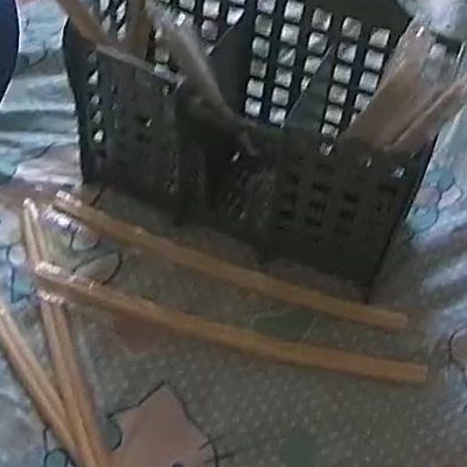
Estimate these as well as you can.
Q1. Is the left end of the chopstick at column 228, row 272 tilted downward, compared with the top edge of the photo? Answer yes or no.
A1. no

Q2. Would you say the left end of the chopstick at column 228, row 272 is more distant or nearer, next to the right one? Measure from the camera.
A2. more distant

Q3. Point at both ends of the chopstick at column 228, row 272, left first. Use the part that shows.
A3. column 53, row 200 and column 408, row 325

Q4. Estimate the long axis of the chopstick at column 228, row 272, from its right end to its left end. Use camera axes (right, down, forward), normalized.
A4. (-0.92, -0.34, 0.17)

